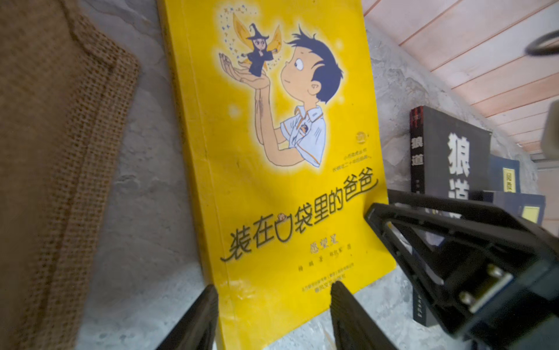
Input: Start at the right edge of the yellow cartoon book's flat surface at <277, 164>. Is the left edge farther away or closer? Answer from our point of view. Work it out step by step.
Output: Normal (right, down, forward): [0.45, -0.04, -0.89]
Result: Closer
